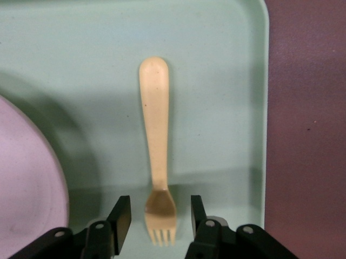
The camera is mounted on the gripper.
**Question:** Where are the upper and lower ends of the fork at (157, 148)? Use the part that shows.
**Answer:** (153, 56) and (161, 246)

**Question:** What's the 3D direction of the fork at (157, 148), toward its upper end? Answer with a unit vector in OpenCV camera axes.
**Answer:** [-0.03, -0.98, -0.21]

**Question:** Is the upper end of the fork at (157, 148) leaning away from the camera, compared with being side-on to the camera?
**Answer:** Nope

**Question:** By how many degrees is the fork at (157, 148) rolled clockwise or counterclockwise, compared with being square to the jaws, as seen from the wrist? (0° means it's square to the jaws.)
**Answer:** Counterclockwise by 1°

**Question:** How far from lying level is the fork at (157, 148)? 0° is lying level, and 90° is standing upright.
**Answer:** 1°

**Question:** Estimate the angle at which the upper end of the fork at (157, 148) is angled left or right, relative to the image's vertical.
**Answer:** Left by 3°

